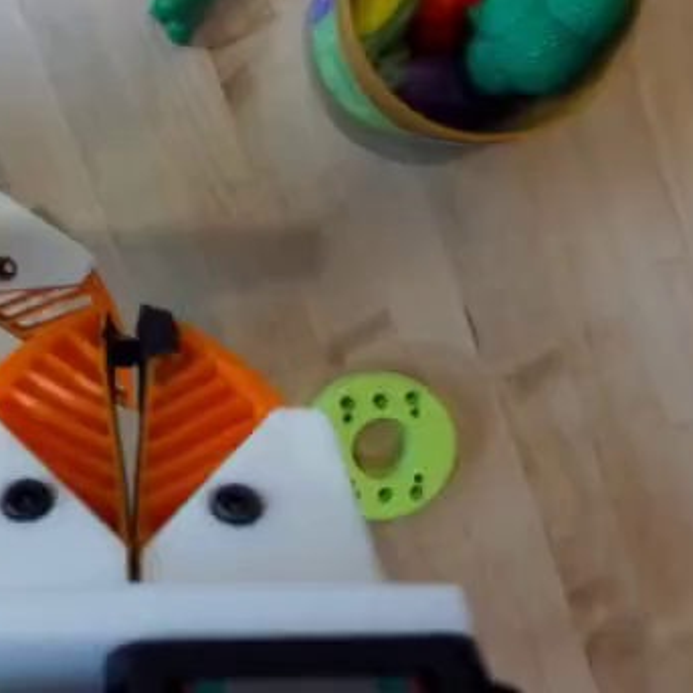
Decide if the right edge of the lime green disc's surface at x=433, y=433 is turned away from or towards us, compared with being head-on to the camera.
away
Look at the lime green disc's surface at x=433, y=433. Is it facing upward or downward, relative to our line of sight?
down
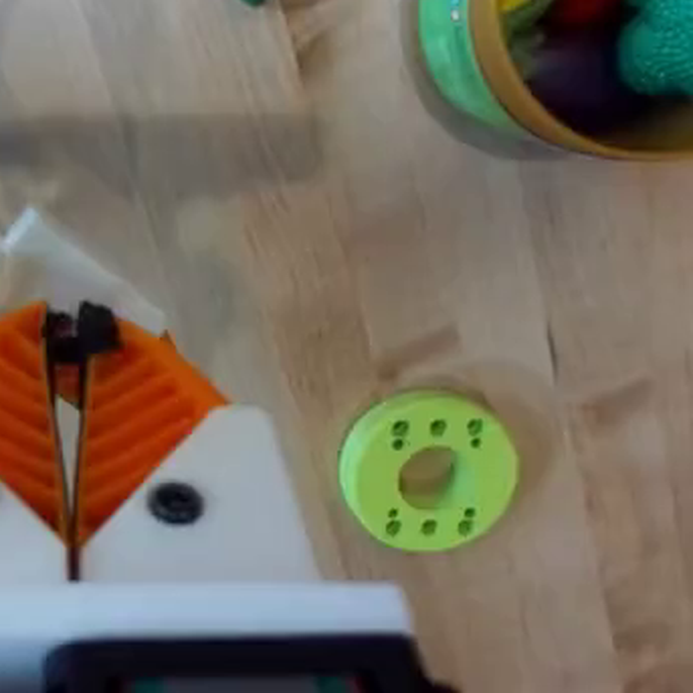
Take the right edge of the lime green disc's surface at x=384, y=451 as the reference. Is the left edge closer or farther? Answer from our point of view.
closer
